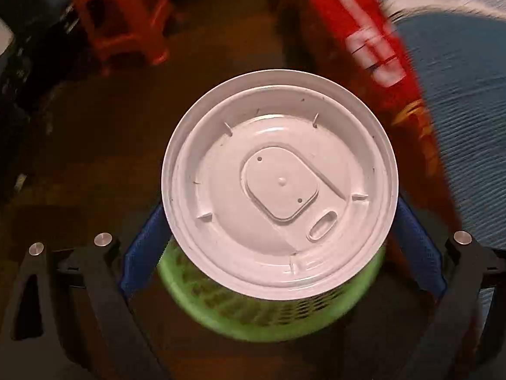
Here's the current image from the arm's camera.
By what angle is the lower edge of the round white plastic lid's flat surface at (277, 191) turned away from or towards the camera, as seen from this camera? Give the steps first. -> Normal (right, down, forward): (-0.13, -0.21, -0.97)
Result: 12° towards
